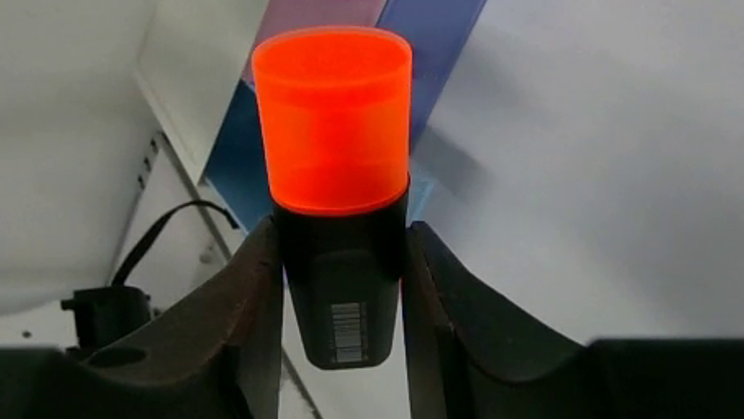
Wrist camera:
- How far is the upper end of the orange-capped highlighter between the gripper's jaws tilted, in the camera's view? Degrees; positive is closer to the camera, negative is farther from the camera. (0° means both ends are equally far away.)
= 47
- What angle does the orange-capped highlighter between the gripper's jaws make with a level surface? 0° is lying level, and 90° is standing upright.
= 32 degrees
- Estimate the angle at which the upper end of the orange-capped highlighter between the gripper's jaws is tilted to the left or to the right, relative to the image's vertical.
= left by 6 degrees
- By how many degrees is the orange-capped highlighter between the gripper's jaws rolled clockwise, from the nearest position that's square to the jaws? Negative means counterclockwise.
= -3
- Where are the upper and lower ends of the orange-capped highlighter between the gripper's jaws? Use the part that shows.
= (x=318, y=27) and (x=353, y=367)
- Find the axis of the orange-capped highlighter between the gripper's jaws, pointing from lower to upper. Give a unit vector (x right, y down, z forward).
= x=-0.04, y=-0.71, z=-0.70
